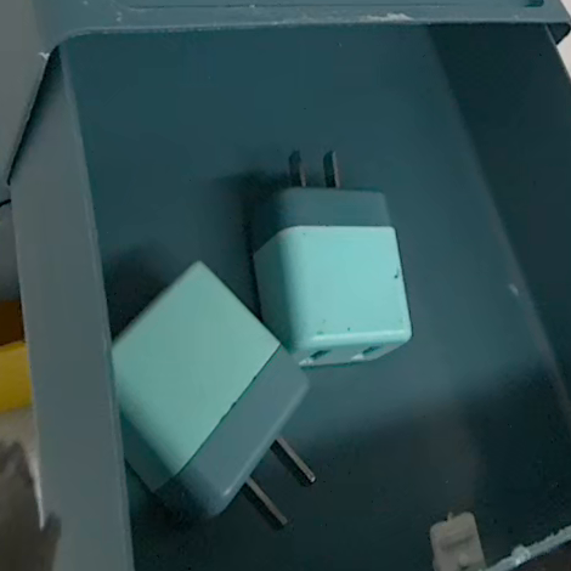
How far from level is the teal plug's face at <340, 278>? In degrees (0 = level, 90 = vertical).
8 degrees.
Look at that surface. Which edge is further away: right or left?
Right.
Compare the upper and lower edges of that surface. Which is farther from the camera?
Upper.
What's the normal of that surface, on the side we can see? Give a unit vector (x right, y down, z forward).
[0.43, -0.27, -0.86]
